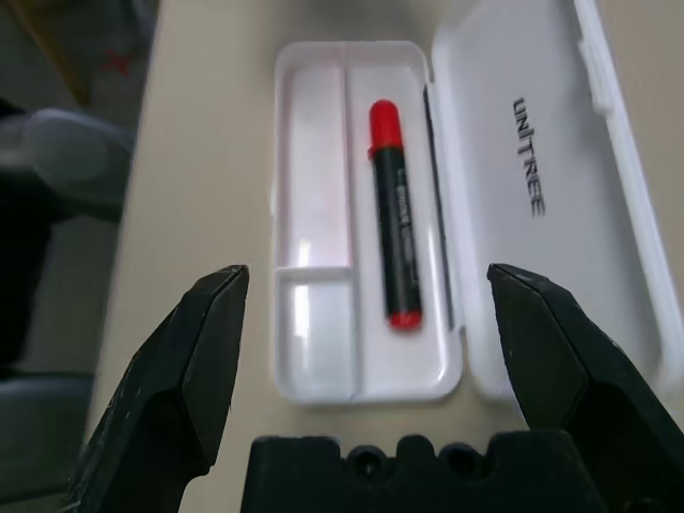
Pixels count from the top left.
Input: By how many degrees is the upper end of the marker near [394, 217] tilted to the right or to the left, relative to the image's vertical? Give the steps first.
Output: Ends: upper [382, 99]; lower [406, 331]
Result: to the left by 6 degrees
